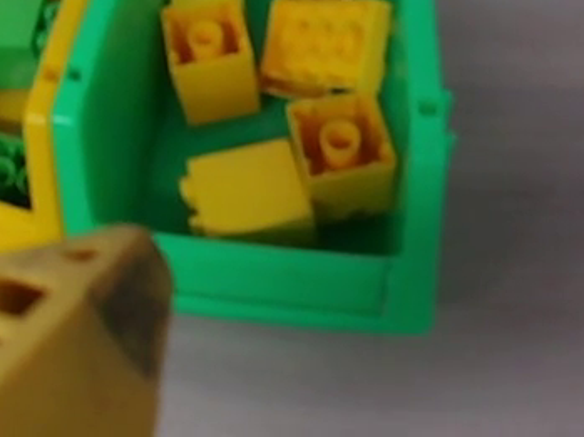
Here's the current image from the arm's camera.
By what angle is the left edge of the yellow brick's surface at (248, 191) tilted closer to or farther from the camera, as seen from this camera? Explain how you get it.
Normal (right, down, forward): (-0.06, -0.37, -0.93)
Result: 7° farther
